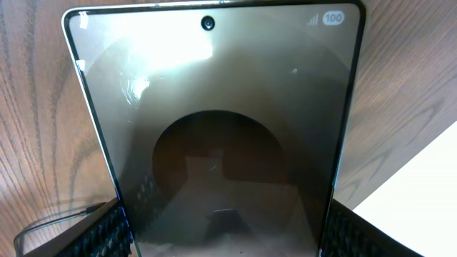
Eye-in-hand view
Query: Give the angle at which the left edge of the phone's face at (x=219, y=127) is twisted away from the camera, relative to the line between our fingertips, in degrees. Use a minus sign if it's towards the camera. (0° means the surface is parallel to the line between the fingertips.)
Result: 1
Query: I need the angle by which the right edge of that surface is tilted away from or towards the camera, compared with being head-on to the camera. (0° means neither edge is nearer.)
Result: 4 degrees towards the camera
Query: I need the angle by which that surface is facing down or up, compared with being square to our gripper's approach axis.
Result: 3 degrees up
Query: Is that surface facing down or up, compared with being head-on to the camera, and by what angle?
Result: 22 degrees down
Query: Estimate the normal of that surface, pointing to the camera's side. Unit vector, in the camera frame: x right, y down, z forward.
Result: x=-0.03, y=0.38, z=-0.92
